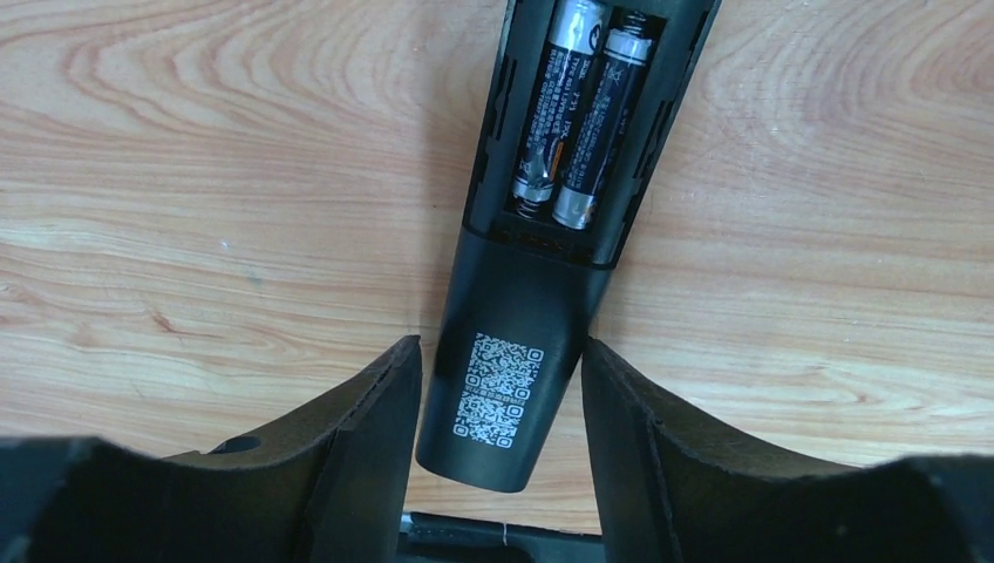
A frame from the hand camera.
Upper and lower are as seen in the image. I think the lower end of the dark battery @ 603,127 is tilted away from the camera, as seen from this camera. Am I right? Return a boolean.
True

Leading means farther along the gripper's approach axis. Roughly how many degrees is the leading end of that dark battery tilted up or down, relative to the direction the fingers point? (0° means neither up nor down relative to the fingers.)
Up by 71 degrees

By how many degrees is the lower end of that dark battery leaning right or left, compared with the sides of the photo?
Left by 19 degrees

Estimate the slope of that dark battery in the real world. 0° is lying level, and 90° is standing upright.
2 degrees

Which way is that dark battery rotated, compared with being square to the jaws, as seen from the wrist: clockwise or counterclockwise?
Clockwise

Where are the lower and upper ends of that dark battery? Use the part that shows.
568,227 and 643,14

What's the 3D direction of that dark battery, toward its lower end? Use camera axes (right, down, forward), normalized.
(-0.24, 0.83, 0.51)

